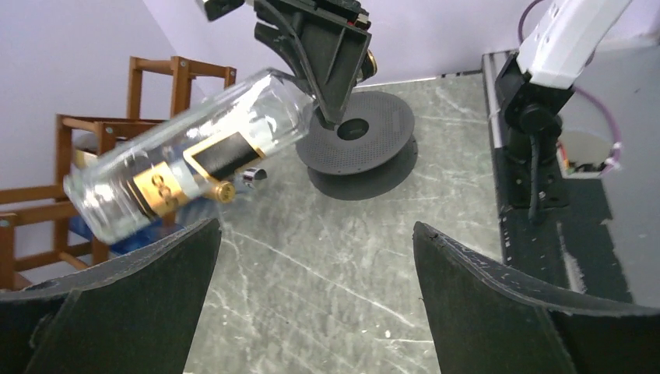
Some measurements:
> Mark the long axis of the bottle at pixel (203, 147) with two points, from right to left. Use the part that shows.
(309, 89) and (79, 216)
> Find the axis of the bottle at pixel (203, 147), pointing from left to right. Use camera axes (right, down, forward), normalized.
(0.87, -0.49, 0.04)
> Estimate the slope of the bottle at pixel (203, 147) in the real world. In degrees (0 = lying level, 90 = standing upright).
2 degrees
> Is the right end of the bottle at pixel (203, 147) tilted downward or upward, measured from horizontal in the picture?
upward
